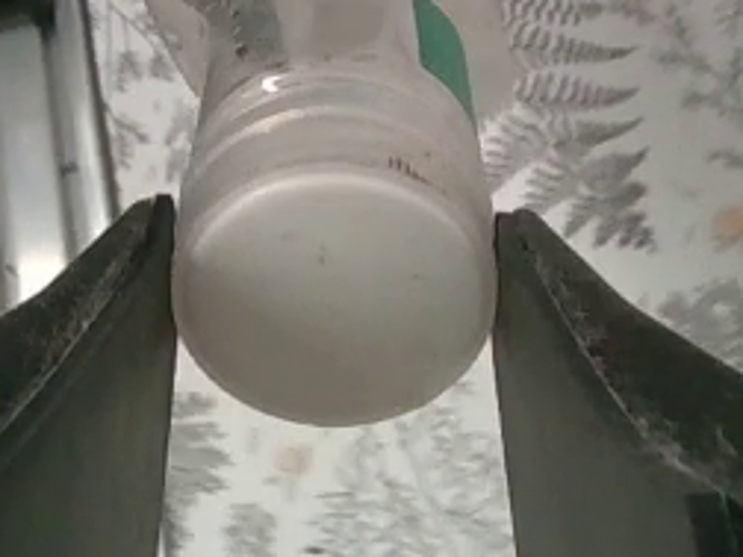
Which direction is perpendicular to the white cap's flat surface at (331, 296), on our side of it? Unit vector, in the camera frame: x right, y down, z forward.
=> [0.03, 0.57, -0.82]
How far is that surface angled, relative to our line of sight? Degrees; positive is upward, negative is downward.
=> -35
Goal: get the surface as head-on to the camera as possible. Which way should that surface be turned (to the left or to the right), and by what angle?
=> 0 deg
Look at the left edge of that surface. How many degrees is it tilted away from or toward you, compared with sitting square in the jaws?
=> 1 deg toward
